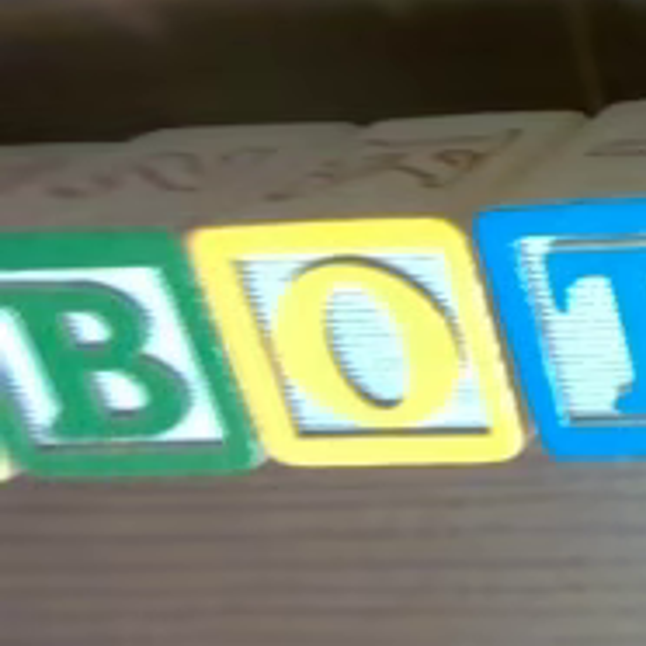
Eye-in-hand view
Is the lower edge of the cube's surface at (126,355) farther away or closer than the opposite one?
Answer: farther away
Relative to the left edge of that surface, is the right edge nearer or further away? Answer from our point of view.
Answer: nearer
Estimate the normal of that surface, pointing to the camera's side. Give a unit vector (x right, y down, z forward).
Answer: x=-0.55, y=0.47, z=-0.69
